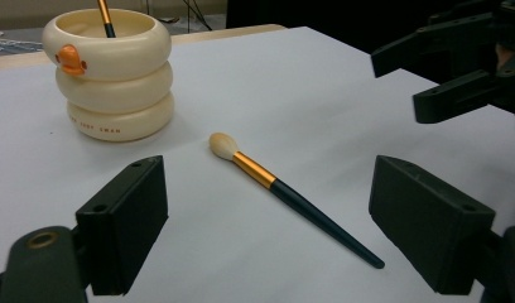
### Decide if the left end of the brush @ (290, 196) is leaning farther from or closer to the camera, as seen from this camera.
Farther from the camera

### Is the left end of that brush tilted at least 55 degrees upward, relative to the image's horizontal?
No

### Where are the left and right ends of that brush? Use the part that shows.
(210, 135) and (382, 267)

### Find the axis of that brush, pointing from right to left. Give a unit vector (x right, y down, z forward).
[-0.75, -0.54, 0.38]

